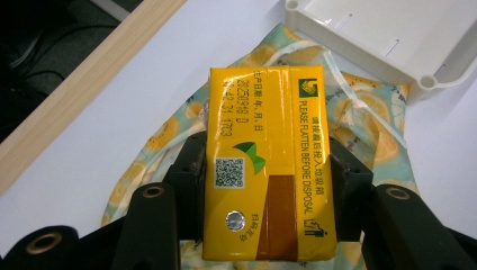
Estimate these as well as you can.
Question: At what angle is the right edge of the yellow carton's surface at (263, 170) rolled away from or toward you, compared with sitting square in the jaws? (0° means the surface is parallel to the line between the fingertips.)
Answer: toward by 2°

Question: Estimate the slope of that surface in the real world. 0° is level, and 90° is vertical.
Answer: 8°

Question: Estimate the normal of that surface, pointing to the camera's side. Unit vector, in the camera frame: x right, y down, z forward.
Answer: x=-0.04, y=-0.23, z=-0.97

